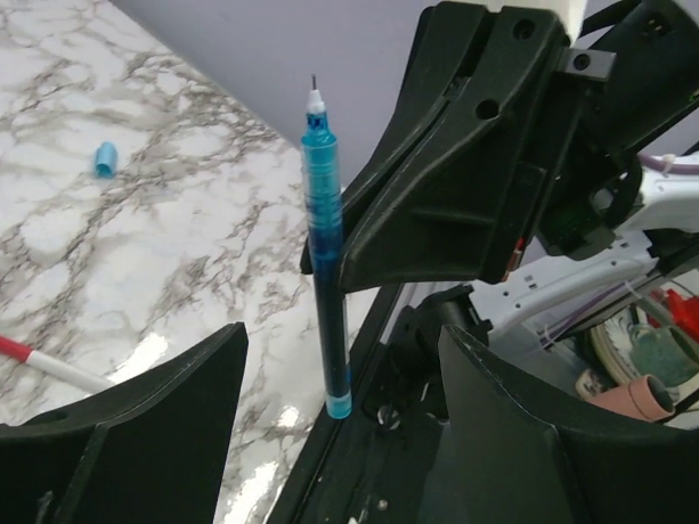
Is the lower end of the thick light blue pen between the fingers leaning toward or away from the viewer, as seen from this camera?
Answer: away
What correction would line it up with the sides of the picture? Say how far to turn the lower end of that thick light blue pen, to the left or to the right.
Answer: turn it left by 4 deg
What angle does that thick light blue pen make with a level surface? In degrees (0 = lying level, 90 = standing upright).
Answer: 55 deg
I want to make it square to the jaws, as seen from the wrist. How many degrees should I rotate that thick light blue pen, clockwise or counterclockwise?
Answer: 0 deg
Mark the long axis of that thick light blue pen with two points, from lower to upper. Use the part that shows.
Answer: [338, 418] and [315, 76]
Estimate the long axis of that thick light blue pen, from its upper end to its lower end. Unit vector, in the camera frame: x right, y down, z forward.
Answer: x=0.03, y=0.82, z=0.58
